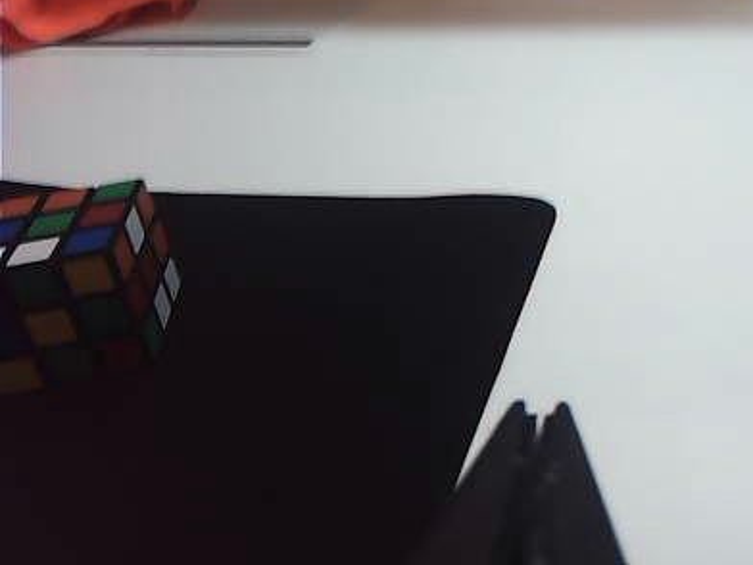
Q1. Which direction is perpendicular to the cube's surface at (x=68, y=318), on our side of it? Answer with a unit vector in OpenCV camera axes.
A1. [0.04, 0.59, -0.81]

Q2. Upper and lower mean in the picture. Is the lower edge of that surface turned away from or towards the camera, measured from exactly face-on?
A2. away from the camera

